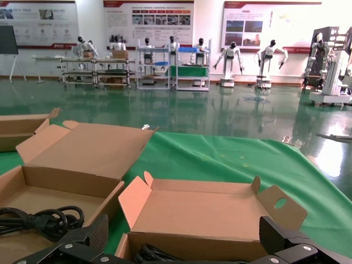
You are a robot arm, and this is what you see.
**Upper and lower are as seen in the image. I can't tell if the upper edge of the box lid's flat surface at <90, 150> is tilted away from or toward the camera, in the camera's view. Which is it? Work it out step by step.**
Normal (right, down, forward): [0.01, -0.90, -0.44]
Result: away

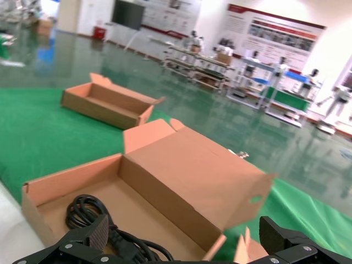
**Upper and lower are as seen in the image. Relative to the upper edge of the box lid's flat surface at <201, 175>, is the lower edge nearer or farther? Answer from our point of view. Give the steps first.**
Normal (right, down, forward): [0.24, -0.85, -0.46]
Result: nearer

